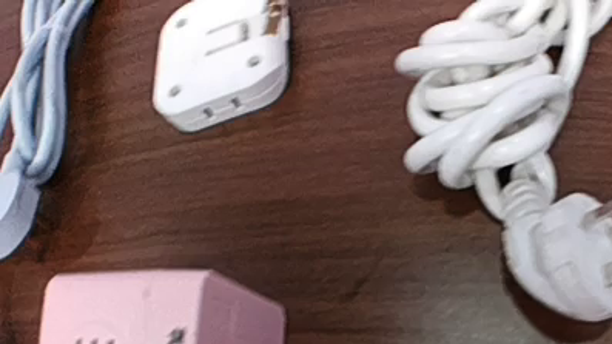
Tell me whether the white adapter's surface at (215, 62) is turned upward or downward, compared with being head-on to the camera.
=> up
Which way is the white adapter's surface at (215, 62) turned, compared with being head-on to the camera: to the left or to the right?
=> left
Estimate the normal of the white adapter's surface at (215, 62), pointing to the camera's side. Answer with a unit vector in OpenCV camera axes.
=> [-0.32, -0.41, -0.85]
